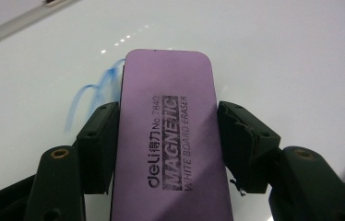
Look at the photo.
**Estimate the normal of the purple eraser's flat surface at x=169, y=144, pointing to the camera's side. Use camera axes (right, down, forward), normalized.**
x=0.14, y=-0.43, z=-0.89

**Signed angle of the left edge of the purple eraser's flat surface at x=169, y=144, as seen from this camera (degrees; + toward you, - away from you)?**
8

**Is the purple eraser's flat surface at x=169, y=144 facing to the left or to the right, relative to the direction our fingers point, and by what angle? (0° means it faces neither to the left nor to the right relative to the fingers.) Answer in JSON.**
{"direction": "right", "degrees": 3}

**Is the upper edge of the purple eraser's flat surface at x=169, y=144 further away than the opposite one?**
Yes.

